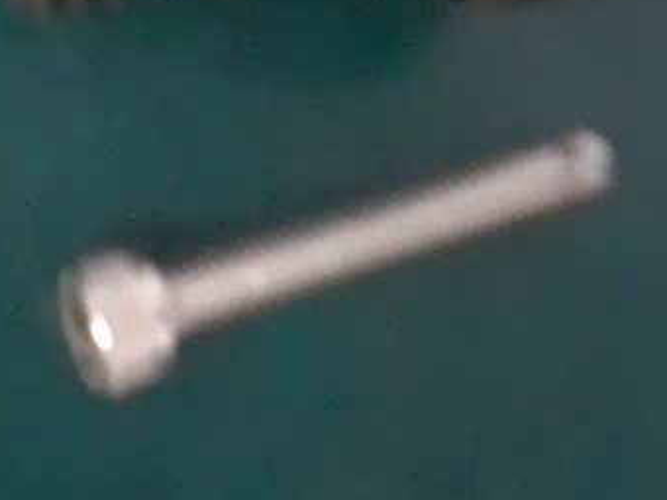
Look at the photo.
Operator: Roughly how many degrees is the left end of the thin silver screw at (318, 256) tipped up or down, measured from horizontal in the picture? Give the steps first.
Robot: Ends: left (67, 343); right (611, 154)
Result: 19° down.
